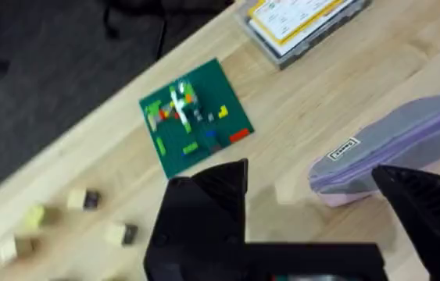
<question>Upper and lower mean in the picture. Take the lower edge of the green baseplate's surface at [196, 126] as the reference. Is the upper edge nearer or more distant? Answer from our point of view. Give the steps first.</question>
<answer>Normal (right, down, forward): x=-0.31, y=-0.30, z=-0.90
Result: More distant.</answer>
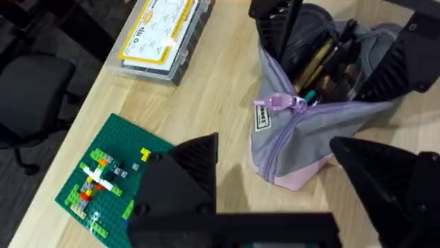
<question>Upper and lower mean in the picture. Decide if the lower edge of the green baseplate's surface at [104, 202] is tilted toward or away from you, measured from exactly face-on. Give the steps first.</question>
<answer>Normal (right, down, forward): x=-0.29, y=-0.39, z=-0.87
Result: Toward me.</answer>
